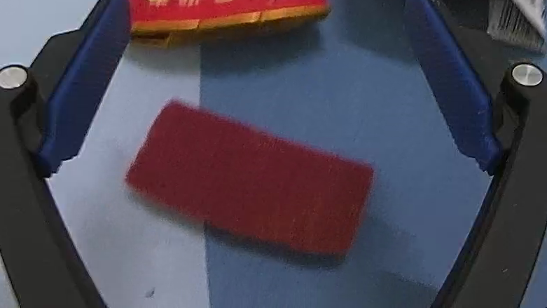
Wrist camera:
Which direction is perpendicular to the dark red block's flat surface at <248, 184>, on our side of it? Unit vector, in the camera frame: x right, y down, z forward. [0.00, -0.27, -0.96]
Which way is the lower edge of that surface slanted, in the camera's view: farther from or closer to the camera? Closer to the camera
